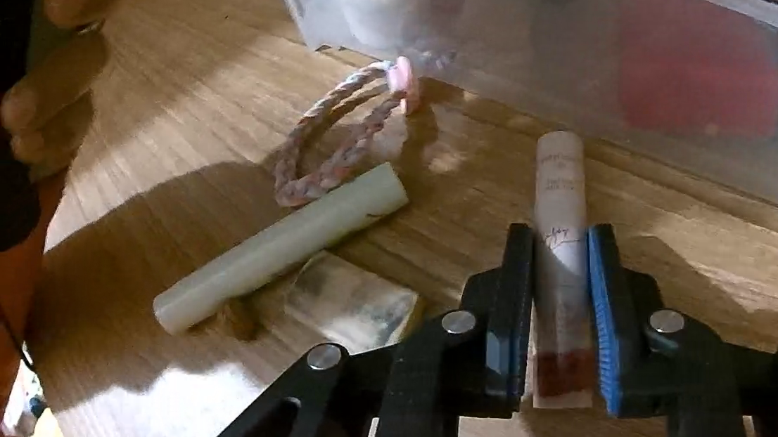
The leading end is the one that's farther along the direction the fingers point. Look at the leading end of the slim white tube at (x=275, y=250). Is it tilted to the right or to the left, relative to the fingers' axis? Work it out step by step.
Ends: right (x=398, y=178); left (x=159, y=322)
Axis, left to right (right, down, forward): (0.86, -0.50, -0.05)
Fingers: (0.35, -0.44, 0.83)
Result: Right
